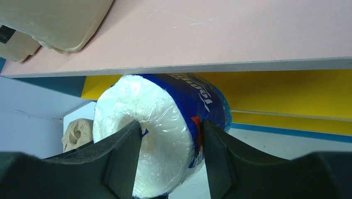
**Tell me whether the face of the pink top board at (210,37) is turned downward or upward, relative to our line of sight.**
Up

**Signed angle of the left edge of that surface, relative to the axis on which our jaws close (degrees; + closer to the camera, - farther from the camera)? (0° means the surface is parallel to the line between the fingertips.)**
-29

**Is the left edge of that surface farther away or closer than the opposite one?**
Farther away

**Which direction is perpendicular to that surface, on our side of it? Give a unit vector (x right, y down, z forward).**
x=-0.48, y=-0.24, z=-0.85

